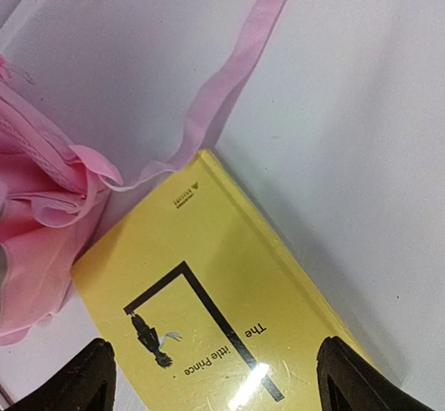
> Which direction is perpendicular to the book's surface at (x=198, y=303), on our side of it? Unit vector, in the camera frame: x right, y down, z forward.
(-0.29, -0.19, -0.94)
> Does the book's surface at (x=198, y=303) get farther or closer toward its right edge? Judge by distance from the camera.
Closer.
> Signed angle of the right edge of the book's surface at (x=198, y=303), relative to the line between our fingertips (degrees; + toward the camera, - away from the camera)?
17
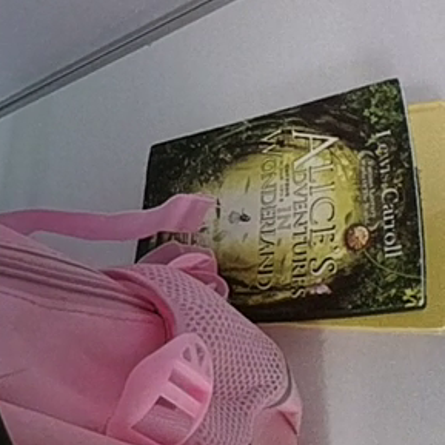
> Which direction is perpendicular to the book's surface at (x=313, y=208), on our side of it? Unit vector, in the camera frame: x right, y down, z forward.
(-0.43, -0.36, -0.83)
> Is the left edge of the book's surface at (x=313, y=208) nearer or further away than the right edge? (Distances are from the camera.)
Further away.
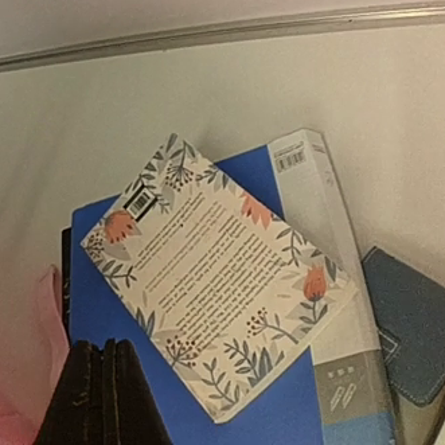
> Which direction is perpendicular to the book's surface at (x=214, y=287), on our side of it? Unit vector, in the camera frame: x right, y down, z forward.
(-0.39, -0.32, -0.86)
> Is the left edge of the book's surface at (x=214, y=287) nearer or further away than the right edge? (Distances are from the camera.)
Further away.
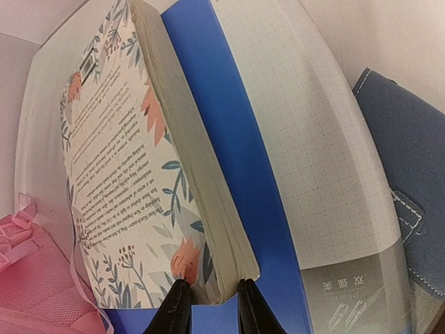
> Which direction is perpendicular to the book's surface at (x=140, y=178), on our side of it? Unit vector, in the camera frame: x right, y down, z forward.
(-0.55, -0.01, -0.84)
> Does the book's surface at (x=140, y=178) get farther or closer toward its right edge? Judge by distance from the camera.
Closer.
